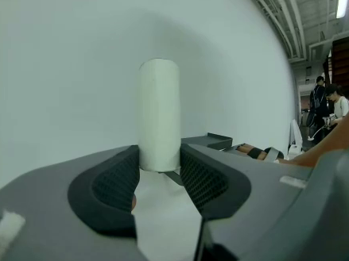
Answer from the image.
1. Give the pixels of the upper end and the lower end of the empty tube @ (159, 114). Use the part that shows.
(159, 59) and (160, 172)
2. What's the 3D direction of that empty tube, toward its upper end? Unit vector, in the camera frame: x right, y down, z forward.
(-0.02, -0.99, -0.13)
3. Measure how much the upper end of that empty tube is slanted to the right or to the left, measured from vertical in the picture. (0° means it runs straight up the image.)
left by 1°
